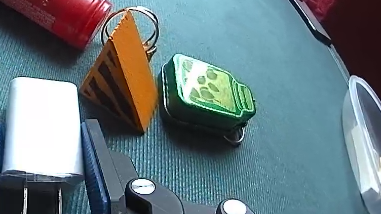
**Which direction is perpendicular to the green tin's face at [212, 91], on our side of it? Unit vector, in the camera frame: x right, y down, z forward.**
[0.55, -0.54, -0.64]

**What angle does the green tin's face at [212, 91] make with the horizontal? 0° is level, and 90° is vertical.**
3 deg

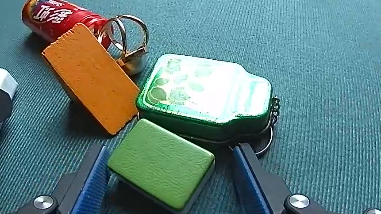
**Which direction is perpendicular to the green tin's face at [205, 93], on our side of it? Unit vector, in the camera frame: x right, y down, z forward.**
[-0.10, -0.56, -0.82]

